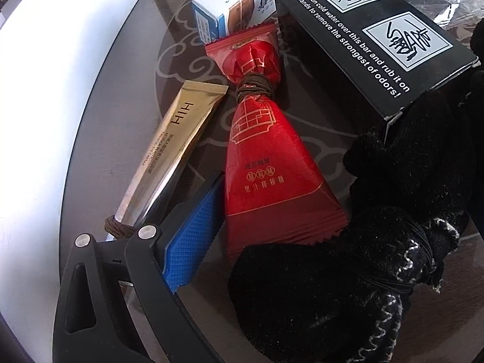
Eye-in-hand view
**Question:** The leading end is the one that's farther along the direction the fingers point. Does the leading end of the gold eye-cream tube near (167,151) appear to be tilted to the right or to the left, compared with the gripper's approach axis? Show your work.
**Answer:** Ends: upper (214,75); lower (130,230)
Axis, lower to upper (right, down, forward): x=0.36, y=-0.87, z=0.33
Fingers: x=0.33, y=-0.54, z=0.77
Result: To the right.

